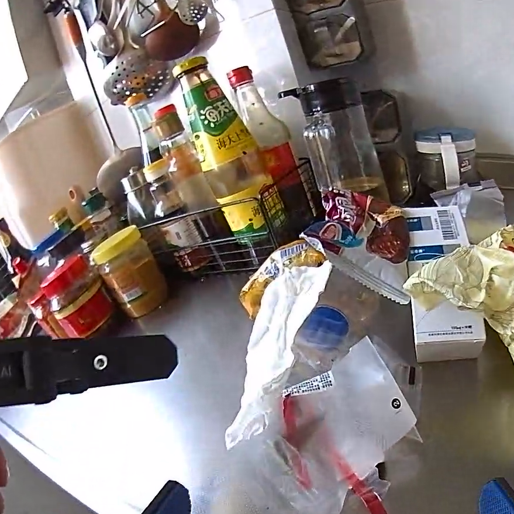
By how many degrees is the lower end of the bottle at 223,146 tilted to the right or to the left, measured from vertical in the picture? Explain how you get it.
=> Ends: lower 255,237; upper 193,57
Result: 19° right
